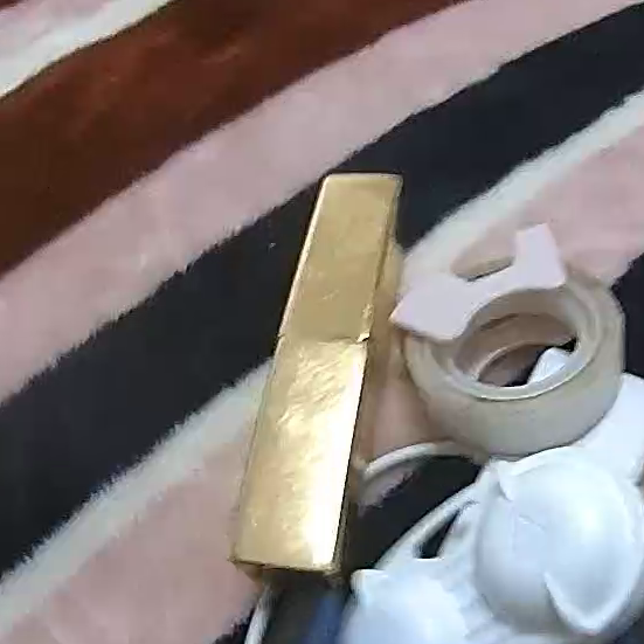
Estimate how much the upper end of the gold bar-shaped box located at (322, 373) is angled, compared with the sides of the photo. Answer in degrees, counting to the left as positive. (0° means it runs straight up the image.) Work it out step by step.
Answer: Ends: upper (370, 171); lower (282, 577)
Result: -12
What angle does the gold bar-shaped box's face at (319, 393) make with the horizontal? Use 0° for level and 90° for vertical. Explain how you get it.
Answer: Normal (right, down, forward): [-0.17, -0.55, -0.81]
Up: [-0.08, -0.54, -0.84]
Result: 5°
